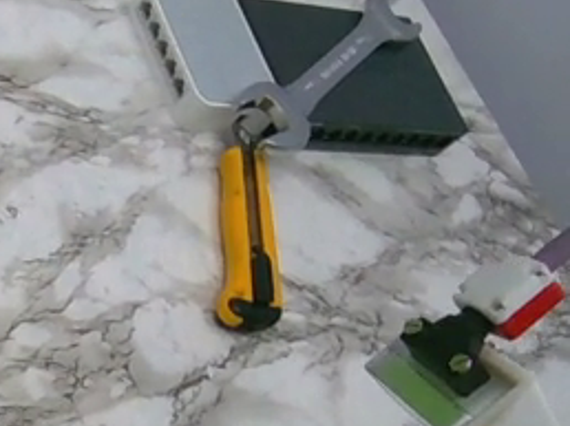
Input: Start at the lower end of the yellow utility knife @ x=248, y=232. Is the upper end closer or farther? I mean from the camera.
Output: Farther.
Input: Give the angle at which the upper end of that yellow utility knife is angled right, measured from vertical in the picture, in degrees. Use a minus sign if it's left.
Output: -4
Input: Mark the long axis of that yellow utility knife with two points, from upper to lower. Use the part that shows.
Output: x=240, y=128 and x=254, y=330
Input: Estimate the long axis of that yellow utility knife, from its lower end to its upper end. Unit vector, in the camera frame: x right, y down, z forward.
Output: (-0.11, -0.72, 0.69)
